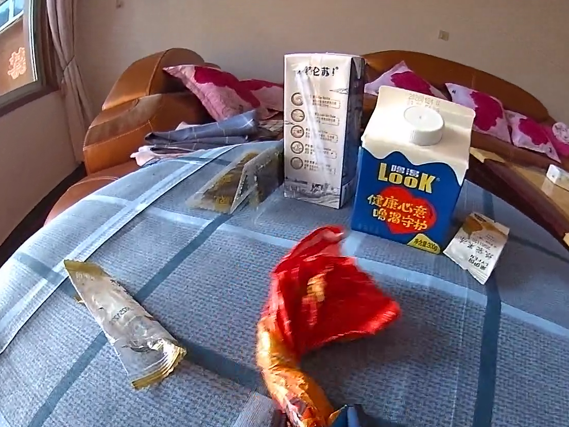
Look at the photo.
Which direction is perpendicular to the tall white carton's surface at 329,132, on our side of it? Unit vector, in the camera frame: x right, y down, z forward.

(-0.46, 0.41, -0.78)

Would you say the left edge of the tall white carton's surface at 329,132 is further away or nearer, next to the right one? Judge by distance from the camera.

further away

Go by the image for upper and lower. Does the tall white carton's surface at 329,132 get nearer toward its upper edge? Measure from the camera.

yes

